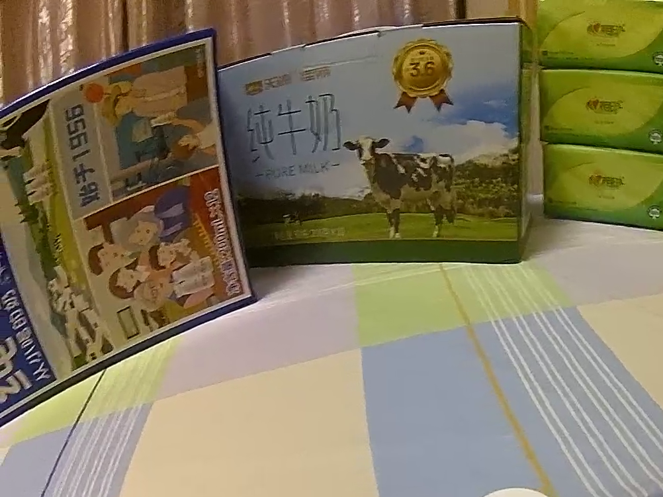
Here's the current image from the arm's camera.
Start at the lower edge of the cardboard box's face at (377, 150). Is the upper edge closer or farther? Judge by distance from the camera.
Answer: closer
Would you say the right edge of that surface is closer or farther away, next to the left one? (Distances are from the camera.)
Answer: closer
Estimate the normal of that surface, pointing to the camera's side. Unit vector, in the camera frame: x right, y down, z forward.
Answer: x=-0.41, y=0.36, z=-0.84
